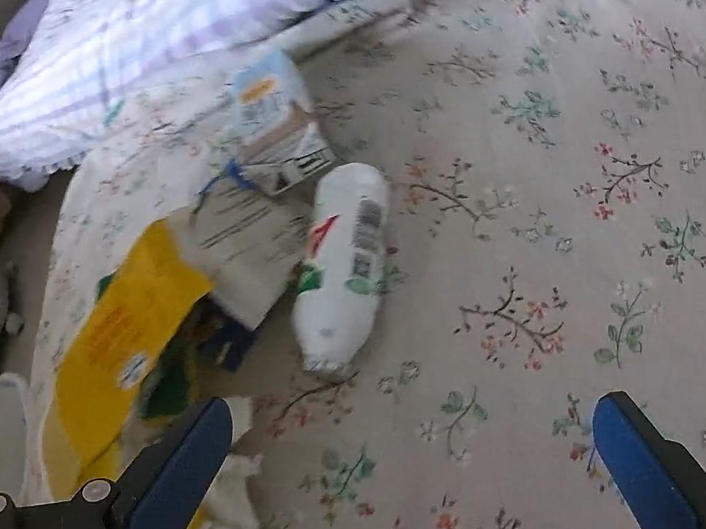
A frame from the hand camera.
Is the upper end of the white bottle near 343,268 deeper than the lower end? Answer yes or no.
yes
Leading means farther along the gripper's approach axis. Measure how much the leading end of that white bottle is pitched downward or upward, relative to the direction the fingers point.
up by 51 degrees
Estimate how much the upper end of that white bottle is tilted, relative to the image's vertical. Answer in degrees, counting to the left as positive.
-9
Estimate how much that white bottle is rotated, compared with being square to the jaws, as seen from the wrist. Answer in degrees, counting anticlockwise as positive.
-6
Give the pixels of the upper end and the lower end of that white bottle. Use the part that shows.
362,163 and 327,374
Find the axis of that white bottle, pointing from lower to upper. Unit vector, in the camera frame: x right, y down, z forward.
x=0.14, y=-0.90, z=0.41
